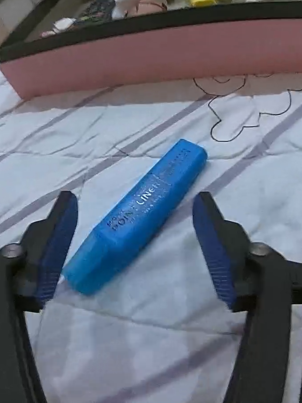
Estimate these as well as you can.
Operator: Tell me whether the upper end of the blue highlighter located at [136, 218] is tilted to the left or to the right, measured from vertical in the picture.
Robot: to the right
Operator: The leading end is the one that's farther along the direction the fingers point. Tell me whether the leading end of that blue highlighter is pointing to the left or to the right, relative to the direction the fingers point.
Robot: to the right
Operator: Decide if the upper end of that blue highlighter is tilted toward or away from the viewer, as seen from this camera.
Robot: away from the viewer
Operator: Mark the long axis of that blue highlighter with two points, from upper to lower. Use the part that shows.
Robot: [196, 143] and [74, 289]
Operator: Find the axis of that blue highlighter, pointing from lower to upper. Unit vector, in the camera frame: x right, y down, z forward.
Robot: (0.61, -0.76, 0.24)
